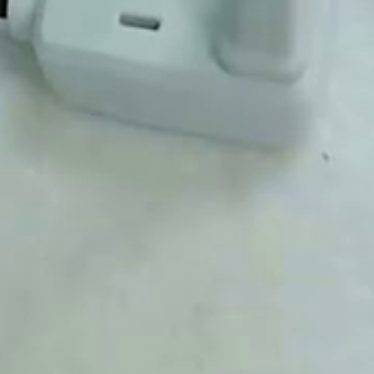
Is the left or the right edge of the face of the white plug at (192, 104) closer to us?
Right
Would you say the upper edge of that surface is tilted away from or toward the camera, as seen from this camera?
Toward
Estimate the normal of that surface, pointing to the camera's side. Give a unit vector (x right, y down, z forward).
x=-0.23, y=0.63, z=-0.74
